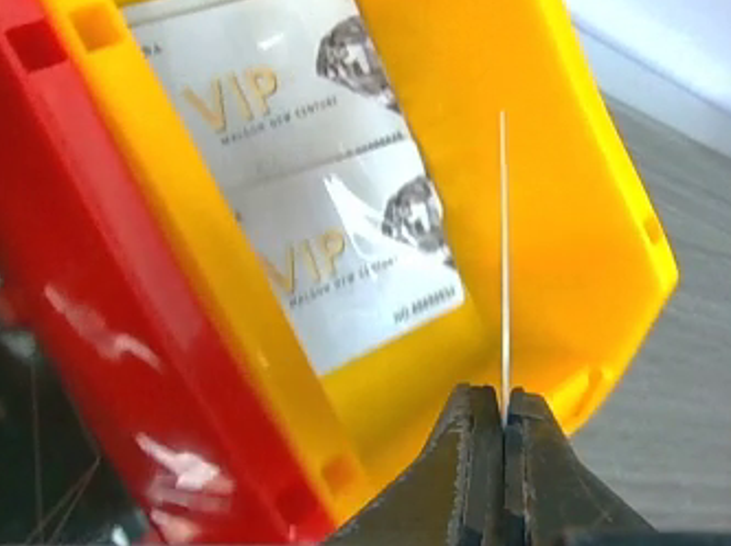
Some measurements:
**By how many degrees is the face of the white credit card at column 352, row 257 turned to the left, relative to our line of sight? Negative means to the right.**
-31

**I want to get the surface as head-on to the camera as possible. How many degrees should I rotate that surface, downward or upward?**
turn it 8° downward

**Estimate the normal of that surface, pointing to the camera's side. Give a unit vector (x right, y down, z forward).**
x=0.53, y=-0.10, z=-0.84

